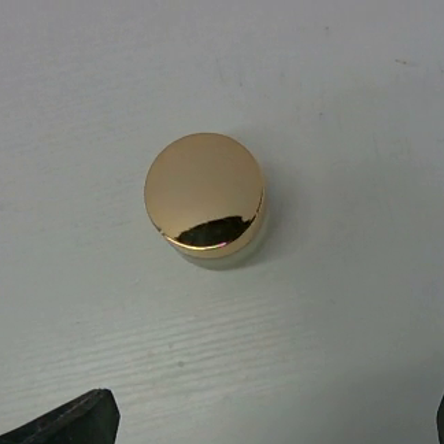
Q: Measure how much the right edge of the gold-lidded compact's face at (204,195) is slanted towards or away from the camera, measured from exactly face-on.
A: 10° towards.
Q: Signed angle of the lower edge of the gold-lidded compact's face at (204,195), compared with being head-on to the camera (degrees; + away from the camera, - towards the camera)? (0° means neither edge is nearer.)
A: -16
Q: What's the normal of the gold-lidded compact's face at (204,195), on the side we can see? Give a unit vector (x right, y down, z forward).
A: (-0.14, -0.23, -0.96)
